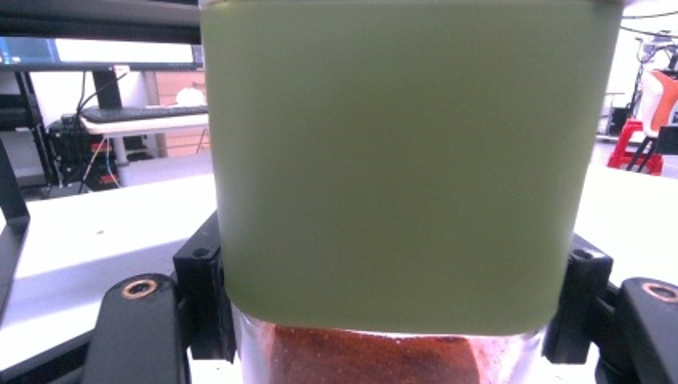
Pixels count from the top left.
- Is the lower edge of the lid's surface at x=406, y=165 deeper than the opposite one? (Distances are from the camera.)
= Yep.
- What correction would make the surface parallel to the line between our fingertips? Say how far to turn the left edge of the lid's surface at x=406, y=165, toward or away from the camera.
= Turn it 4 deg toward the camera.
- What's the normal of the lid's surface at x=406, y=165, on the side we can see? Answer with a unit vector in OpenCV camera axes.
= (-0.08, 0.29, -0.95)
